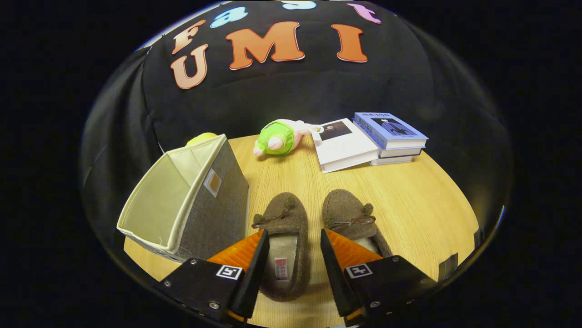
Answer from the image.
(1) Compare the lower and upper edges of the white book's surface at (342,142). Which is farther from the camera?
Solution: the upper edge
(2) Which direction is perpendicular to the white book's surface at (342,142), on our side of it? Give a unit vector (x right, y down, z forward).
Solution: x=-0.39, y=-0.72, z=-0.57
